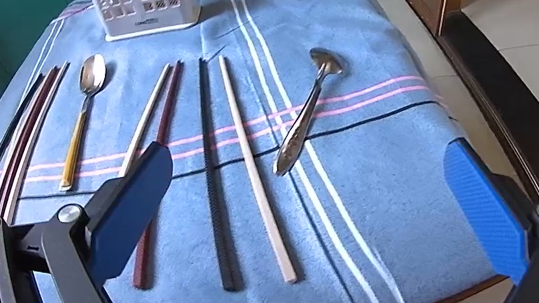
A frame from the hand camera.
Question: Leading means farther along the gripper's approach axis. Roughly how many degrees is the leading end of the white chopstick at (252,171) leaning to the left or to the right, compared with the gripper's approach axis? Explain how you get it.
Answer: Ends: upper (220,55); lower (292,283)
Axis, lower to upper (right, down, forward): (-0.26, -0.74, 0.62)
Fingers: (0.11, -0.54, 0.84)
Result: left by 21°

